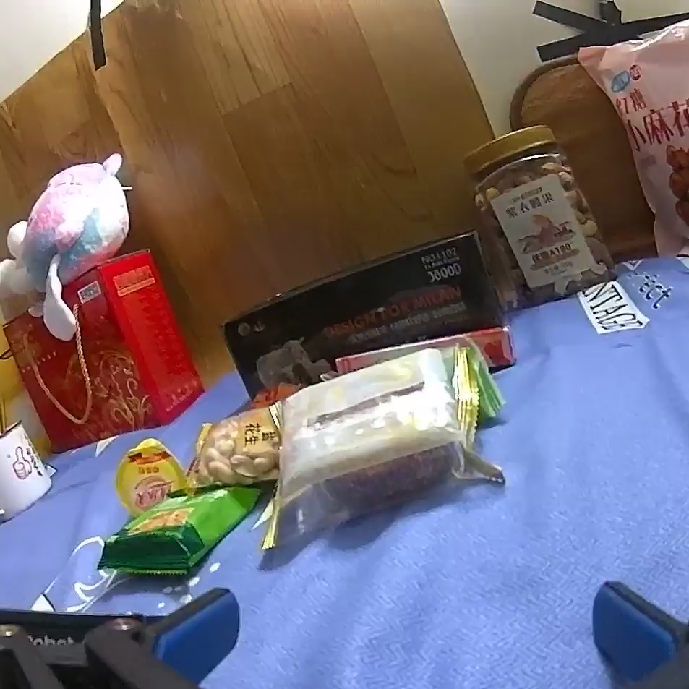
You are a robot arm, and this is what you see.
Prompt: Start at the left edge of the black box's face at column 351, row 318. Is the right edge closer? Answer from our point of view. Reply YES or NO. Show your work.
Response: Normal (right, down, forward): x=-0.29, y=0.26, z=-0.92
Result: YES

